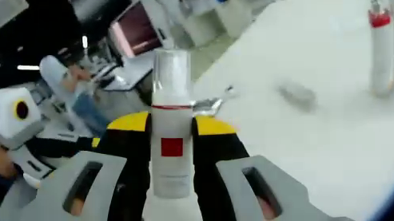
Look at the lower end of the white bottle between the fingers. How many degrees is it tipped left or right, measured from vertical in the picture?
0 degrees
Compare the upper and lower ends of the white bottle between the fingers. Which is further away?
lower
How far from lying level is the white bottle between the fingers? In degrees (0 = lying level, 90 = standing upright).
53 degrees
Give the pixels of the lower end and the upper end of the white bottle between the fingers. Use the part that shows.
(172, 198) and (171, 49)
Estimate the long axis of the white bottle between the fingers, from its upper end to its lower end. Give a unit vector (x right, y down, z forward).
(0.01, 0.99, 0.17)
